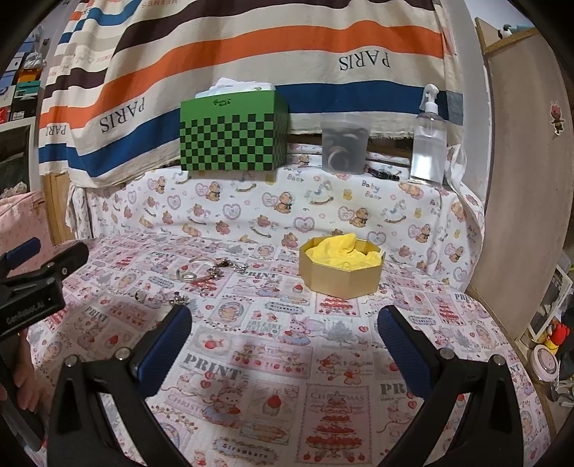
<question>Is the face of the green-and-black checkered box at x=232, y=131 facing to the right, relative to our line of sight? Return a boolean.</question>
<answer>False</answer>
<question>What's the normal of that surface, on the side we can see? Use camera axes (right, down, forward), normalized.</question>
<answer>(-0.17, 0.40, -0.90)</answer>
